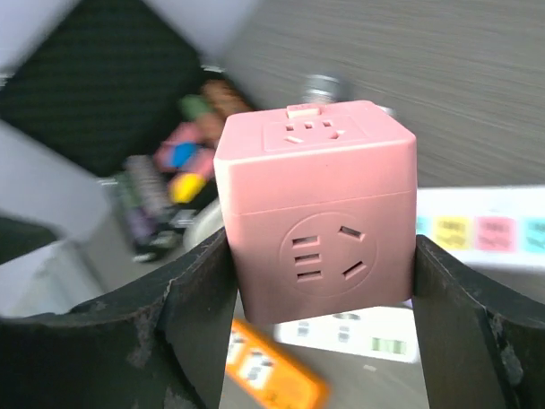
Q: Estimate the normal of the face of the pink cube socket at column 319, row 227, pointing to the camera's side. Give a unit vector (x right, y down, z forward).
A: (-0.04, 0.40, -0.92)
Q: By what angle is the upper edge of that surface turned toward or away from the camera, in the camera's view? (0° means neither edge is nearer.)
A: 27 deg toward.
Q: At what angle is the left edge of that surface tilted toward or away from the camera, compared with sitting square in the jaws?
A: 6 deg toward.
